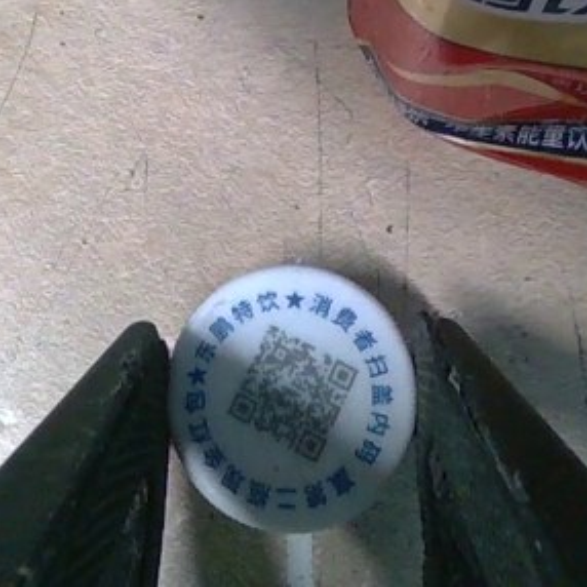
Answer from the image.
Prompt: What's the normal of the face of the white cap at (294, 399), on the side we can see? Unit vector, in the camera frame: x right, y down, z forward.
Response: [-0.04, -0.10, -0.99]

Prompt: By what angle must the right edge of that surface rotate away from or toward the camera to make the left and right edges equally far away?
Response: Turn it 2° away from the camera.

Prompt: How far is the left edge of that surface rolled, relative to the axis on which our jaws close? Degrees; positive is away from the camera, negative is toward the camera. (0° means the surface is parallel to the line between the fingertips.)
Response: 2

